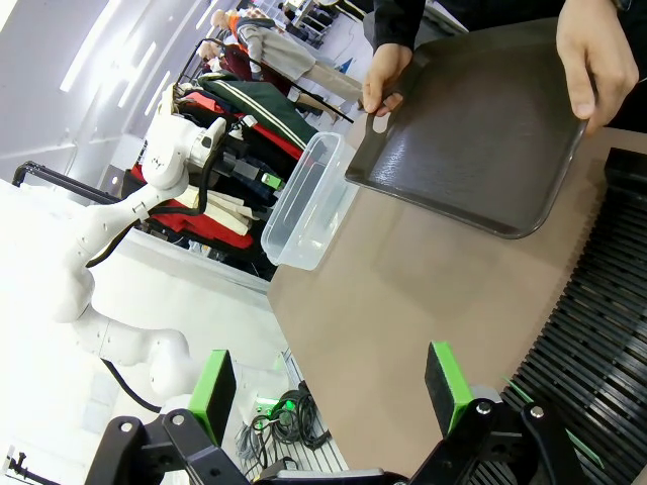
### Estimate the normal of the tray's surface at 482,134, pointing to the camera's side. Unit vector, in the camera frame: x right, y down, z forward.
(-0.82, -0.37, -0.43)

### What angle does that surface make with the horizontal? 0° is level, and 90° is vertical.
3 deg

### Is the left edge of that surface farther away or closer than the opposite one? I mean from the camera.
farther away

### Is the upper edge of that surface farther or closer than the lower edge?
farther

